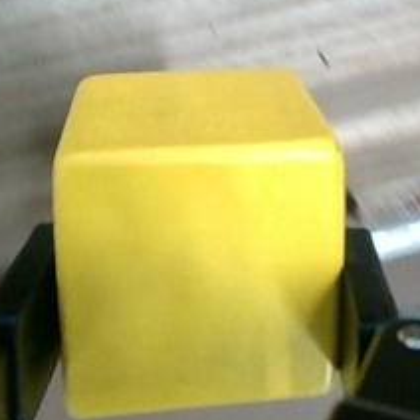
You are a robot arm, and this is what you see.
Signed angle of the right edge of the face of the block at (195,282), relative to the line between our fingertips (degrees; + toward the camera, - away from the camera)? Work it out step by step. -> Normal (right, down, forward): [0.07, 0.41, -0.91]
Line between the fingertips: [1.00, -0.01, -0.06]
Result: -7
